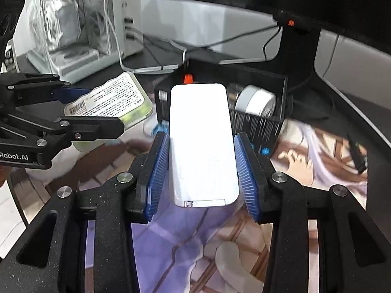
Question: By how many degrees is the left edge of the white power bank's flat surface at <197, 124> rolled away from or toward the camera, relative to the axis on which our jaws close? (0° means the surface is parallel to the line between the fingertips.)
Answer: 2° away

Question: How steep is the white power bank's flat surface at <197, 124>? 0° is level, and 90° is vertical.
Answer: 19°

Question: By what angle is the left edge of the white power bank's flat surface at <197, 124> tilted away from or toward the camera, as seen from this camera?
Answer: 4° away

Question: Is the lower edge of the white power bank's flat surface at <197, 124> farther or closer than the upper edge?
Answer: closer

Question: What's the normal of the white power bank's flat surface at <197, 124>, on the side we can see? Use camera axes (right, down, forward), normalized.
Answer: [-0.06, -0.40, -0.91]

